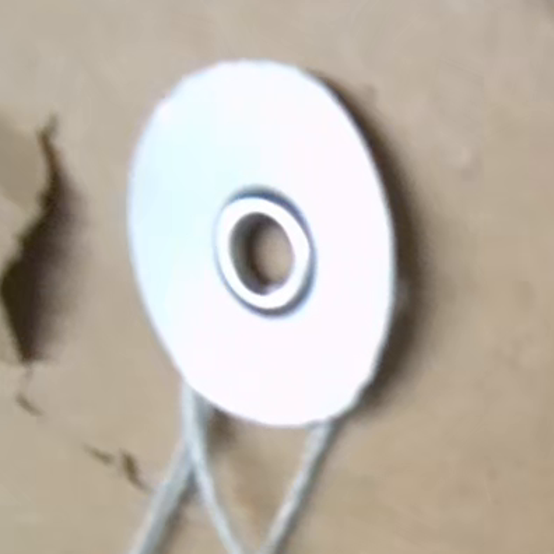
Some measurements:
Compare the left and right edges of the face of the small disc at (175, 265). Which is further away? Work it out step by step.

Normal (right, down, forward): (-0.60, 0.07, -0.80)
Result: left

